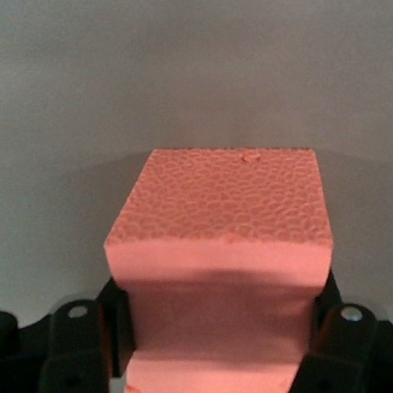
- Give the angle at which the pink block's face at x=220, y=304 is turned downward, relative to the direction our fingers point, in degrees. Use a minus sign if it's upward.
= 18
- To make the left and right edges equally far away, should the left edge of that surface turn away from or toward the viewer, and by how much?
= Turn it 5° toward the viewer.
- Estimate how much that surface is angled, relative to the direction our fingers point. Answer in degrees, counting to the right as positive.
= 0
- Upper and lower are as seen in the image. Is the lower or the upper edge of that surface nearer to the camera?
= Upper.
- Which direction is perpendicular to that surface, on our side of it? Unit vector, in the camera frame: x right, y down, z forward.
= [-0.11, 0.55, -0.83]
